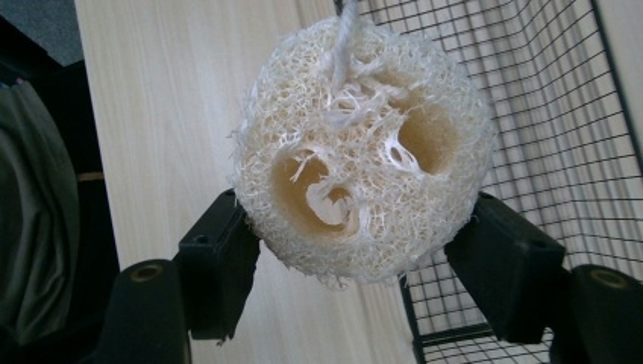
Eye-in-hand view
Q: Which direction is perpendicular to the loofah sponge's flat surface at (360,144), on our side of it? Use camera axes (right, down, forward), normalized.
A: [-0.03, 0.04, -1.00]
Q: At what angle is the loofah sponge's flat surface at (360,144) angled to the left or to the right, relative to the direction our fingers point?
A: 2° to the left
